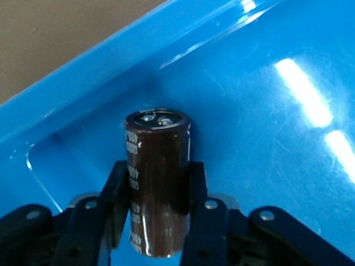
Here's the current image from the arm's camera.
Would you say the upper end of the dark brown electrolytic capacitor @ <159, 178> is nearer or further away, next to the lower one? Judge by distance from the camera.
nearer
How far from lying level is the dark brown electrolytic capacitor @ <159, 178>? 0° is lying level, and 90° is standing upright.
1°
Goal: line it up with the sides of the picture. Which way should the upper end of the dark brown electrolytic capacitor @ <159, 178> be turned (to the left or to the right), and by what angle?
turn it right by 1°
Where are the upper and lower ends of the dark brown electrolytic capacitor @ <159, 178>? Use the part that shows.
<157, 109> and <161, 257>
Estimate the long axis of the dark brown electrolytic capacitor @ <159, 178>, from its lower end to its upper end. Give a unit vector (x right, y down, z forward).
x=-0.01, y=-0.93, z=-0.36
